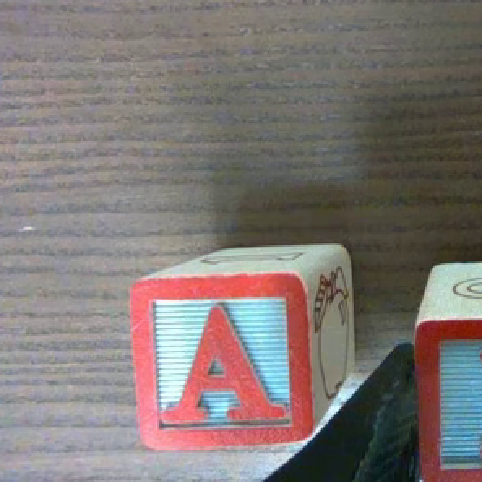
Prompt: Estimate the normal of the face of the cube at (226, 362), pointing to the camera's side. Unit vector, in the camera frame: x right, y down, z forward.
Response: (-0.39, 0.14, -0.91)

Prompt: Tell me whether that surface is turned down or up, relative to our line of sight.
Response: Down.

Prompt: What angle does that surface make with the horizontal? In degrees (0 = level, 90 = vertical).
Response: 1 degree.

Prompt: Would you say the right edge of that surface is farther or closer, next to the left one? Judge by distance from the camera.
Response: Closer.

